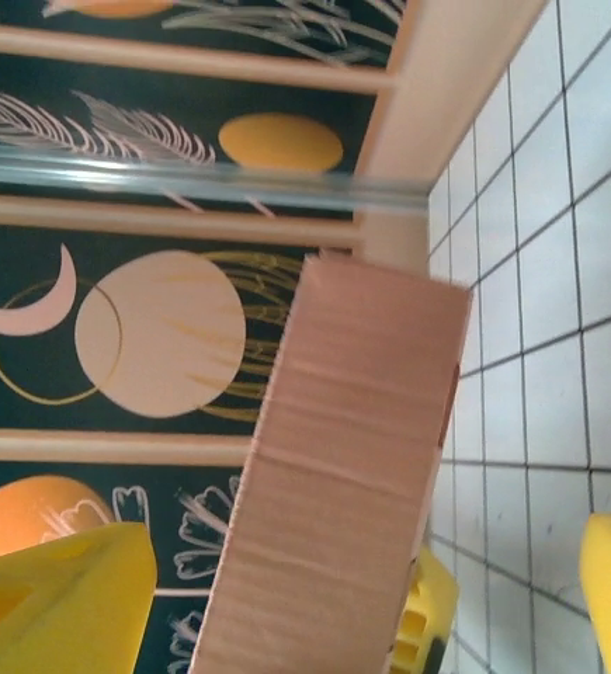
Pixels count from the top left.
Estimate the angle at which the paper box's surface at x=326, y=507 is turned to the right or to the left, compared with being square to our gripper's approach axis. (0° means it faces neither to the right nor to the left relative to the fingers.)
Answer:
Left by 1°
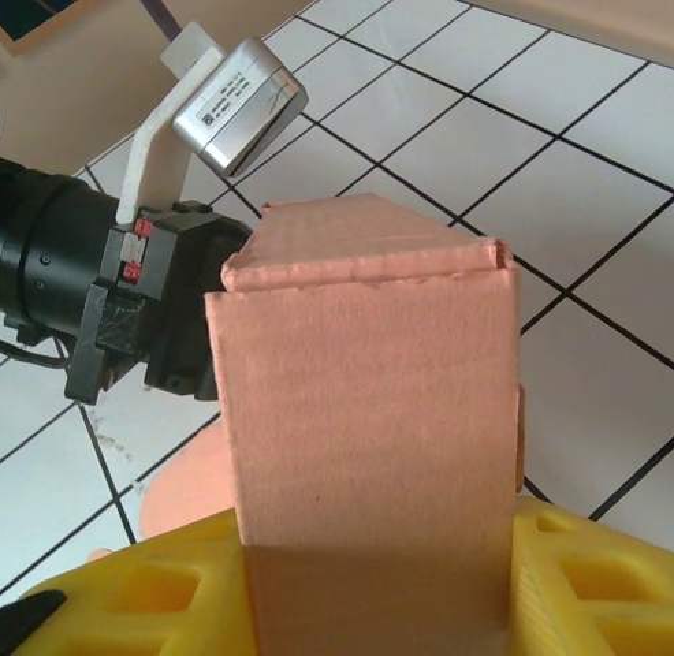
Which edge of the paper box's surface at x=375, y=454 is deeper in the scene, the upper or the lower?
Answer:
Lower
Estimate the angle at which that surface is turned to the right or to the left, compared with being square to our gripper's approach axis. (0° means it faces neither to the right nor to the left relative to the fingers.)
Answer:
Right by 5°
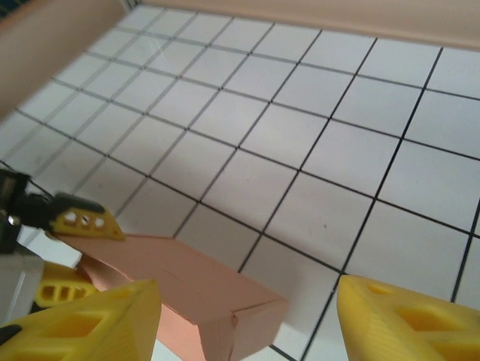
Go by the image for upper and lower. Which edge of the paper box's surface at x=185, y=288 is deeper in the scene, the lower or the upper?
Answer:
Upper
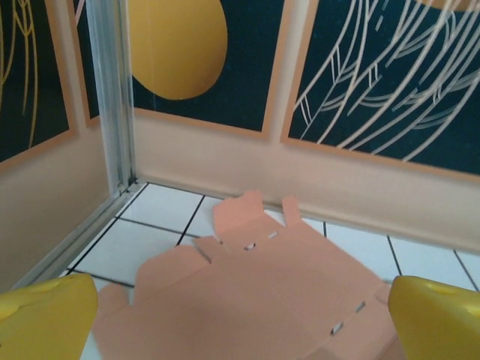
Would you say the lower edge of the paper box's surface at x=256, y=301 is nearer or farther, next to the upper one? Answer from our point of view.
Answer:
Nearer
